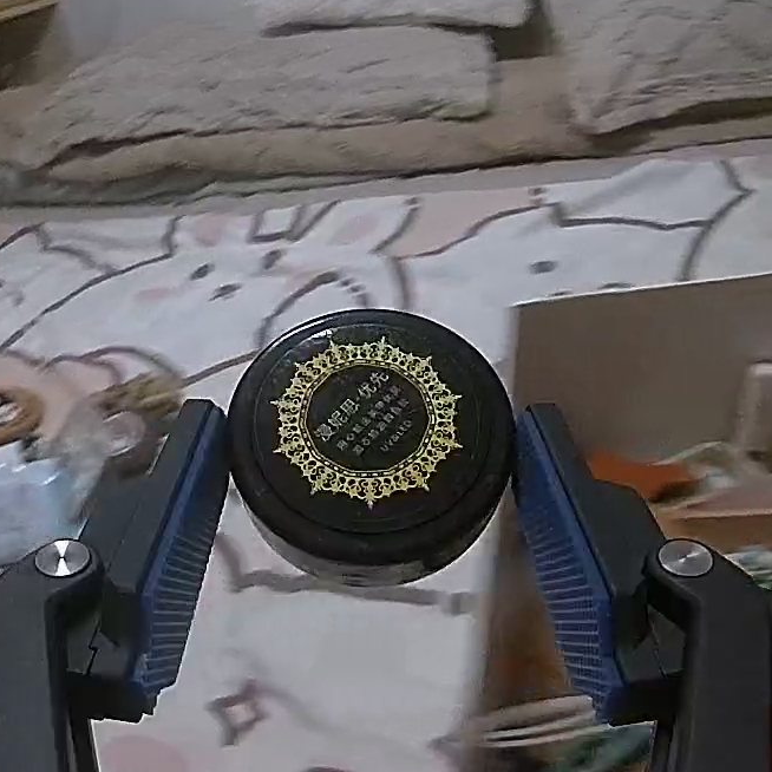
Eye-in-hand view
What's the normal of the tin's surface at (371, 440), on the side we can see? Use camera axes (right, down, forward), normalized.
x=0.01, y=-0.53, z=-0.85
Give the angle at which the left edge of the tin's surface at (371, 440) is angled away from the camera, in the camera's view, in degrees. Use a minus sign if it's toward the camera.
1
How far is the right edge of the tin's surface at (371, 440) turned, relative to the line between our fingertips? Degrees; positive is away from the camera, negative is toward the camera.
-1
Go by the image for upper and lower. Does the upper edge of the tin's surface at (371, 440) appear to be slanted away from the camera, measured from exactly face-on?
Yes
